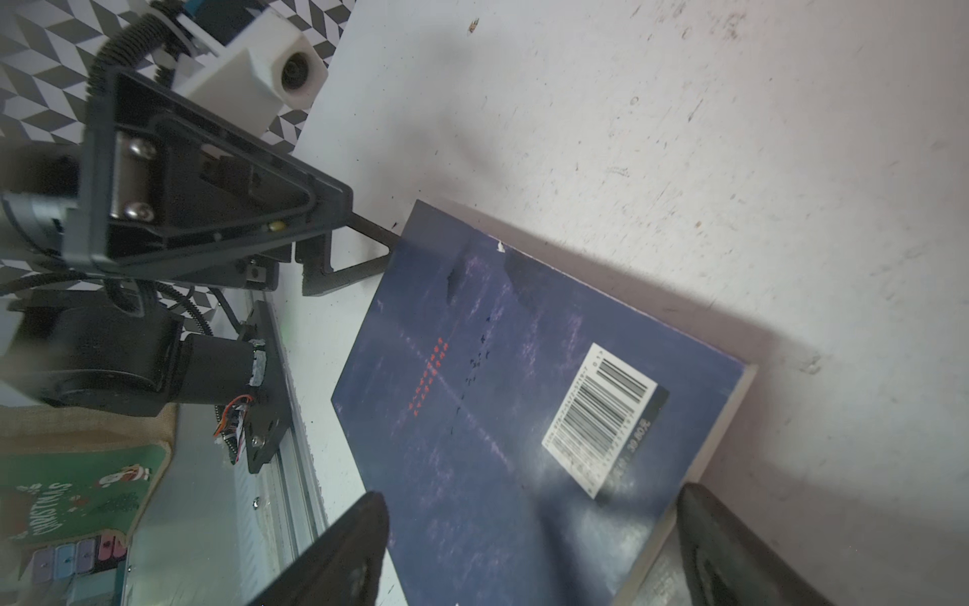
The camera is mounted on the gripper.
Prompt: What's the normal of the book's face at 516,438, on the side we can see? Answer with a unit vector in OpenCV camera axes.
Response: [-0.68, -0.24, -0.69]

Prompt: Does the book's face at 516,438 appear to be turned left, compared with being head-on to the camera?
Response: Yes.

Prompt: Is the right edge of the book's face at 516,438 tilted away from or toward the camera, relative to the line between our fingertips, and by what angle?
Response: Toward by 40 deg.

